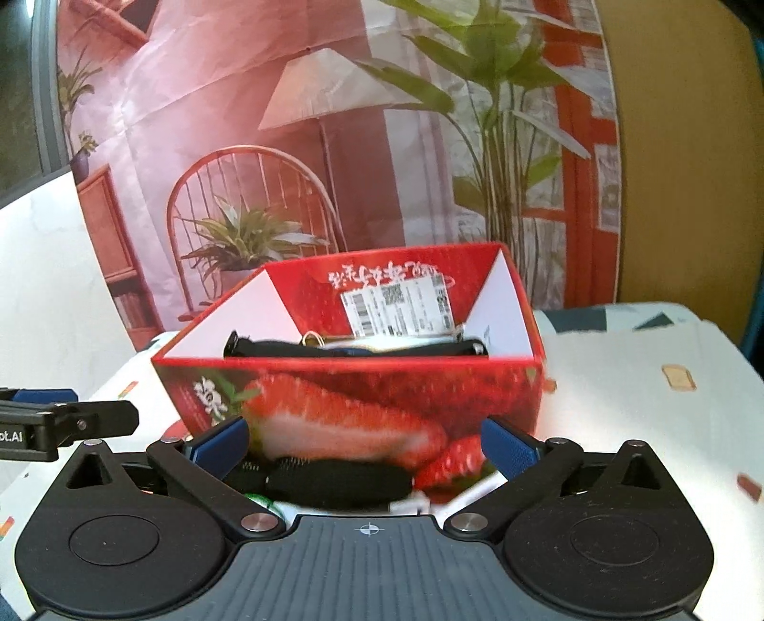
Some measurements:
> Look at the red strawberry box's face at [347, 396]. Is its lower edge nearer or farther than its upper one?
farther
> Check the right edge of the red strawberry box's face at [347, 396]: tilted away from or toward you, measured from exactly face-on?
toward
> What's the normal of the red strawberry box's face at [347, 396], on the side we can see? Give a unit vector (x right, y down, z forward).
(-0.22, 0.44, -0.87)
